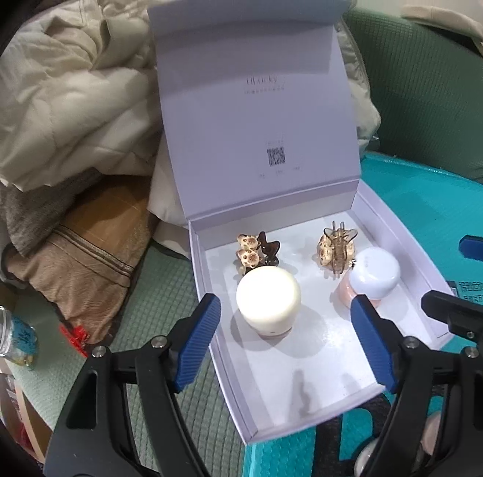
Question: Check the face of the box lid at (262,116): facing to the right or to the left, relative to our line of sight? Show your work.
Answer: Normal (right, down, forward): [0.13, 0.33, -0.93]
Result: to the right

